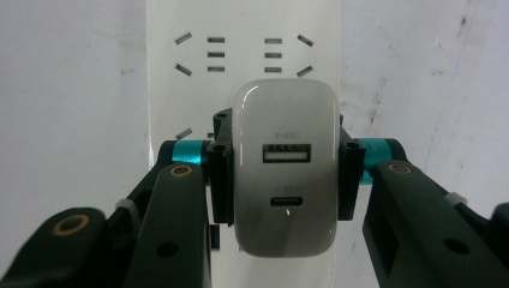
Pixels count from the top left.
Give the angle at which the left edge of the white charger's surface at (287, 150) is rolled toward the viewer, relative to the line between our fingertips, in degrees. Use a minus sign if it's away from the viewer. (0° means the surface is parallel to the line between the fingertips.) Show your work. Normal (right, down, forward): [0.01, 0.04, -1.00]
Line between the fingertips: [1.00, 0.01, 0.01]
Result: 0
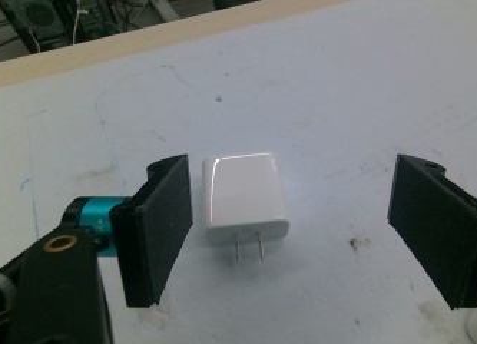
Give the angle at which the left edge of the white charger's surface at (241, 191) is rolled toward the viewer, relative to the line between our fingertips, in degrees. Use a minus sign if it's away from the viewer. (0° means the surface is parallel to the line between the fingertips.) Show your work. Normal (right, down, forward): [-0.05, -0.60, -0.80]
Line between the fingertips: [1.00, 0.00, -0.08]
Result: 1
